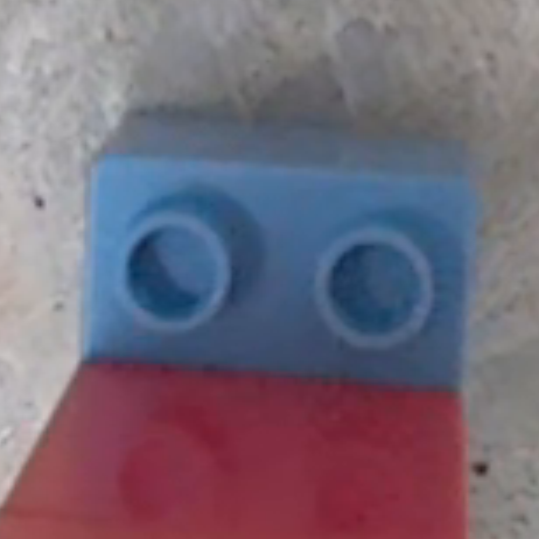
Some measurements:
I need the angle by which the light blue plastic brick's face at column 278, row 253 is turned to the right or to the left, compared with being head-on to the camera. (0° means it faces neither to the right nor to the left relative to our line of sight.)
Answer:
left by 3 degrees
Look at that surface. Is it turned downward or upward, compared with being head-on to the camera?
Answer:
down
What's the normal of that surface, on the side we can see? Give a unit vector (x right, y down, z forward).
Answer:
[-0.06, 0.25, -0.97]
